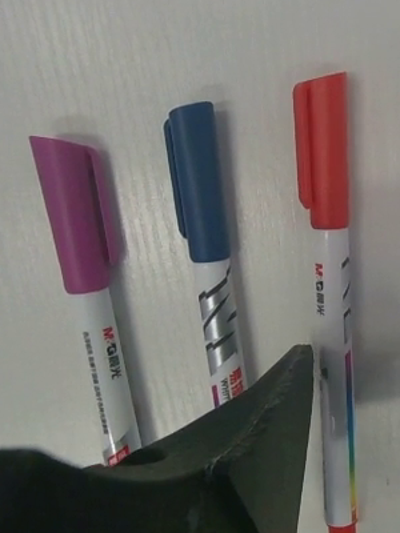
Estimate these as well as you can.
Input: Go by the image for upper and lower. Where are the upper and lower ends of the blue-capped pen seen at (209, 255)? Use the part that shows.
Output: (186, 102) and (231, 403)
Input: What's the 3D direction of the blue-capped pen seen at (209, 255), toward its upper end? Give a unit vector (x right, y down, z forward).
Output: (-0.14, -0.97, -0.19)
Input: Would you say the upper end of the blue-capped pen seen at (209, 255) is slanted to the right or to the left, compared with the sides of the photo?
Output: Left.
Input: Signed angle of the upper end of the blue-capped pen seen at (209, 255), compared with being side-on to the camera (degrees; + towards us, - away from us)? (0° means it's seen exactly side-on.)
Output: 11
